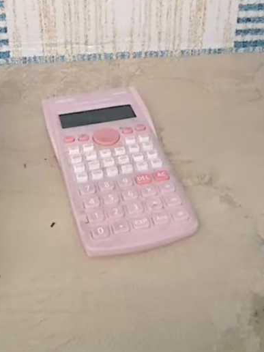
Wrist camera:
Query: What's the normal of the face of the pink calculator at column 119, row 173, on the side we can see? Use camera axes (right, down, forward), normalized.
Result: [0.05, -0.73, -0.68]
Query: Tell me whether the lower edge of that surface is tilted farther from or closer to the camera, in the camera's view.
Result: closer
